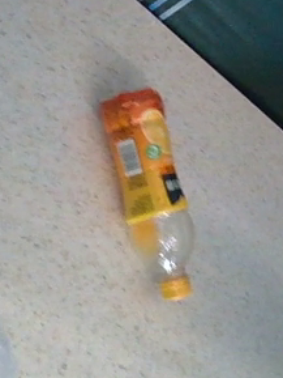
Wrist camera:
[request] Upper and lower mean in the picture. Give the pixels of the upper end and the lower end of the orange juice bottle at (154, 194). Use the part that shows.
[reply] (128, 92) and (181, 298)
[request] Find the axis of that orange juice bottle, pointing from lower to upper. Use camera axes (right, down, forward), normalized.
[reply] x=-0.25, y=-0.97, z=-0.04
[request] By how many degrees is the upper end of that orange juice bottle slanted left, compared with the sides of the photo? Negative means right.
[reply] 15
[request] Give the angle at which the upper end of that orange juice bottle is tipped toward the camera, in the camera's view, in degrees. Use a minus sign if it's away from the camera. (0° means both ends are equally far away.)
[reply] 3
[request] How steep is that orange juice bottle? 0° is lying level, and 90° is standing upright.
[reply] 3°
